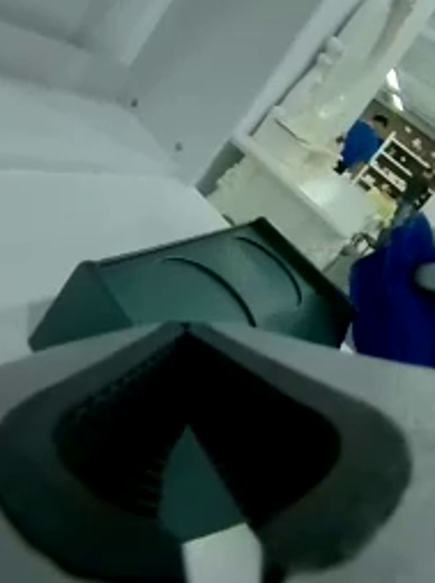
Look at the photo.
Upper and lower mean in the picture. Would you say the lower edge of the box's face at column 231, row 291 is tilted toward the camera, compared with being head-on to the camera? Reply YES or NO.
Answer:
YES
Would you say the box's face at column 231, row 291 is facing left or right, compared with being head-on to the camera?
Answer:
right
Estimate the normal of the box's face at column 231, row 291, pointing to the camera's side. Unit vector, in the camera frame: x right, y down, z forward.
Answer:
[0.60, -0.59, -0.54]
